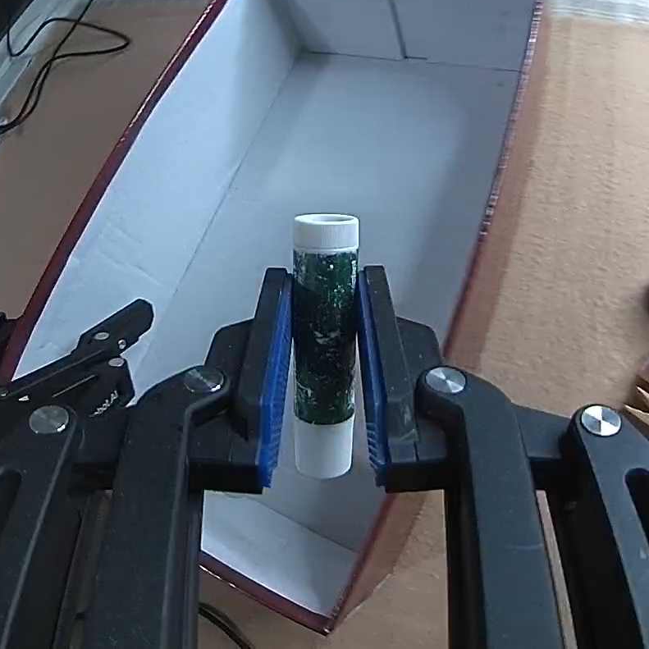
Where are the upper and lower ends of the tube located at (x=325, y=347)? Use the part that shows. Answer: (x=326, y=213) and (x=323, y=479)
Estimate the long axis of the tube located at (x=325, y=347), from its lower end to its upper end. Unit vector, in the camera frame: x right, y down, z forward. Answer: (0.01, -0.93, -0.38)
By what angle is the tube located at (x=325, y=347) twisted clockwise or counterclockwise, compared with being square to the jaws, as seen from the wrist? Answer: 0 deg
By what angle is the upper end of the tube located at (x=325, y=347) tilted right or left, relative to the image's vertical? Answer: right by 1 deg
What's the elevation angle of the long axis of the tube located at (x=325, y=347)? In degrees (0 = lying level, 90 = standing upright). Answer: 36 deg
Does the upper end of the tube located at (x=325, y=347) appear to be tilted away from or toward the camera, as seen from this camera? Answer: toward the camera
